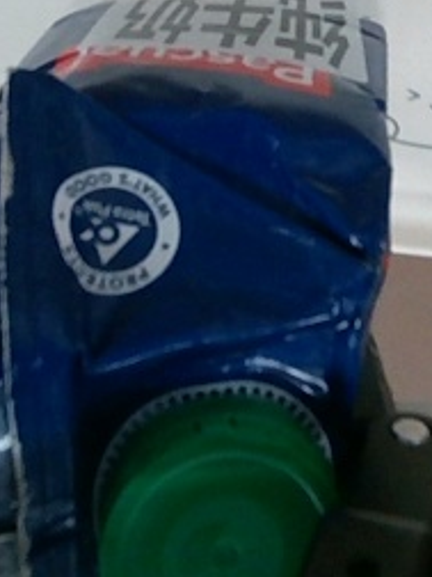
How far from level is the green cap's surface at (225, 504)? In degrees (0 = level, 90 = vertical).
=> 23 degrees
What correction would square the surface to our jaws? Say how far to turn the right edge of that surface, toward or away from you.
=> turn it toward me by 1 degree
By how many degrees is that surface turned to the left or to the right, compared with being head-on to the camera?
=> 0 degrees
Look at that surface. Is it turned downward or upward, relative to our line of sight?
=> down
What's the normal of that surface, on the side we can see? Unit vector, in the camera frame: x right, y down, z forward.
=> (-0.01, 0.30, -0.95)
